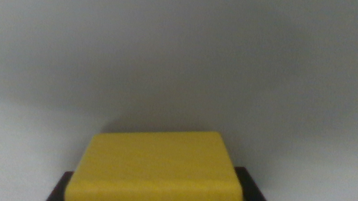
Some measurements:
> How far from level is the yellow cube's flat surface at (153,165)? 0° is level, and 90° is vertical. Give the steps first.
Normal (right, down, forward): x=0.00, y=-0.95, z=-0.30
Up: x=0.04, y=0.24, z=-0.97
Result: 86°
